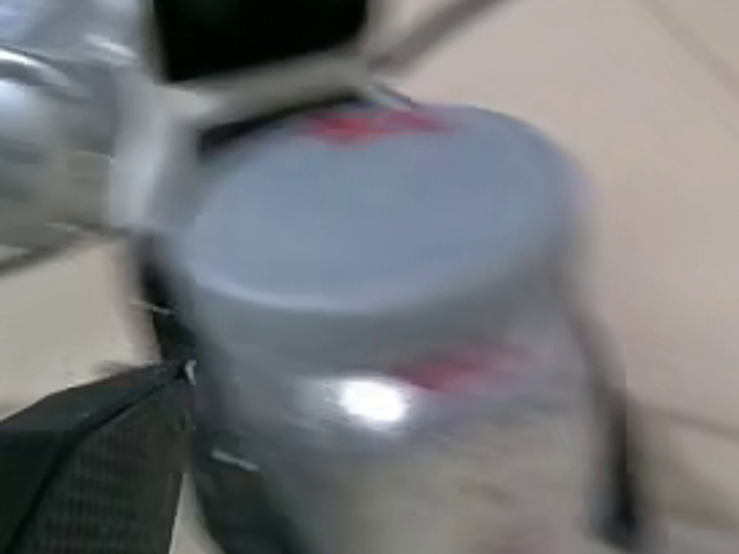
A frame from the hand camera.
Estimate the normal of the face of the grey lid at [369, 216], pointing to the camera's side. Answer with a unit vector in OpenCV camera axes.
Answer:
x=-0.19, y=-0.79, z=-0.58
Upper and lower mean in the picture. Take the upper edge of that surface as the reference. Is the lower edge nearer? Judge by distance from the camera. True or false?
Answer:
True
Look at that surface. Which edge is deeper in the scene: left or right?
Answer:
The left edge
